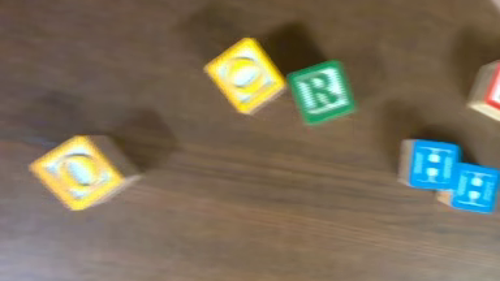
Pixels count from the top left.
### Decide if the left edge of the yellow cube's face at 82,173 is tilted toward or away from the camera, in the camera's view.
away from the camera

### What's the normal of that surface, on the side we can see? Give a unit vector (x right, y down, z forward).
[-0.11, 0.03, -0.99]

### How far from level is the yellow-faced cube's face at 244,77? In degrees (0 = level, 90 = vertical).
1 degree

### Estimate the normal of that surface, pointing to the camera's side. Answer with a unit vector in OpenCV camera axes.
[-0.10, 0.02, -0.99]

